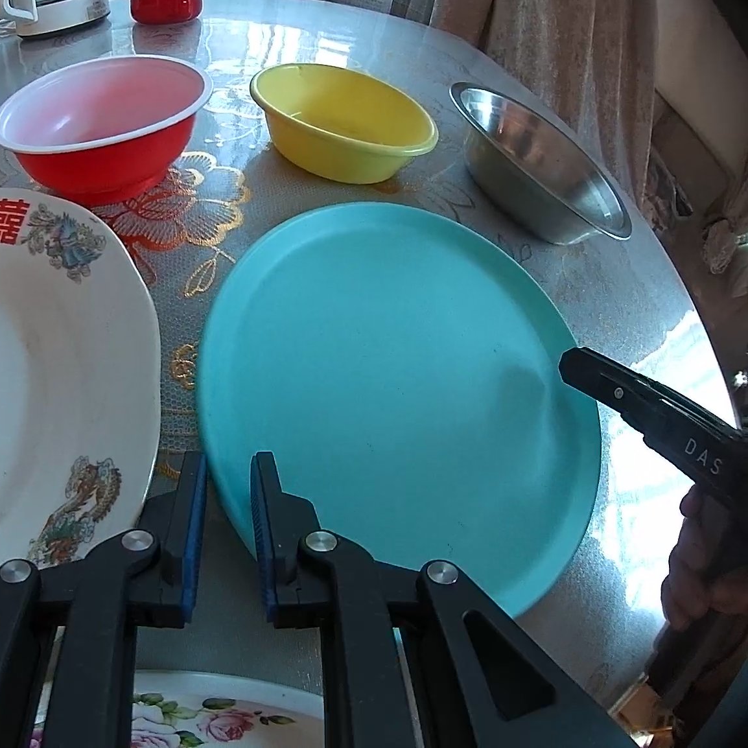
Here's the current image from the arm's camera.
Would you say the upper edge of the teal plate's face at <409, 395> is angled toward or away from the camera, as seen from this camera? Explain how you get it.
Normal (right, down, forward): x=0.38, y=-0.41, z=-0.83
Result: away from the camera
